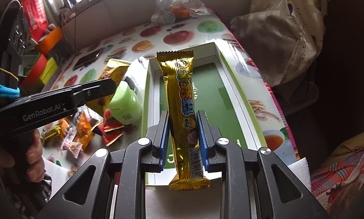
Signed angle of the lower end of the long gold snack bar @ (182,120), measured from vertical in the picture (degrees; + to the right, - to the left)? 7
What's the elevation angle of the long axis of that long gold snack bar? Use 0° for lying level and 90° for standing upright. 30 deg
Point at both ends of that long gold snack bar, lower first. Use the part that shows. (191,190) and (174,50)
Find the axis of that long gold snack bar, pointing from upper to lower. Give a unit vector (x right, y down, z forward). x=0.12, y=0.99, z=-0.07
